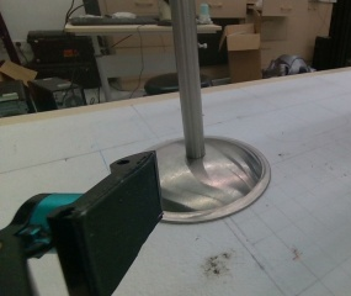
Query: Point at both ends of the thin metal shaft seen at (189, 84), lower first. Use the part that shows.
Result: (196, 158) and (181, 0)
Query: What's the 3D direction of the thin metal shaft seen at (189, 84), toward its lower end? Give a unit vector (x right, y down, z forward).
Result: (0.12, 0.87, 0.48)
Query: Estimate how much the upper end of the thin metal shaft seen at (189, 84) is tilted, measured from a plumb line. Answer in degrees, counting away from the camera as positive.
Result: 0
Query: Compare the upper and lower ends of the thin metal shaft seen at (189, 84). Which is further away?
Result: lower
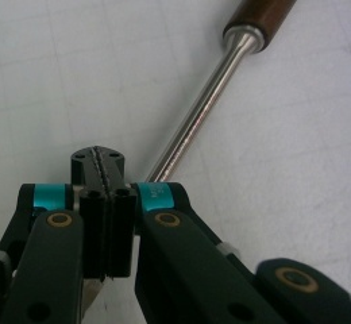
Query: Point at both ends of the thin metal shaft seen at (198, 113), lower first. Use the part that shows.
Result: (153, 184) and (251, 27)
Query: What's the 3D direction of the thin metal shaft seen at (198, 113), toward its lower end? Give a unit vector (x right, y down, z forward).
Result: (-0.49, 0.84, -0.24)
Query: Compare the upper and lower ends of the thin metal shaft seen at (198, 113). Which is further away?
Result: upper
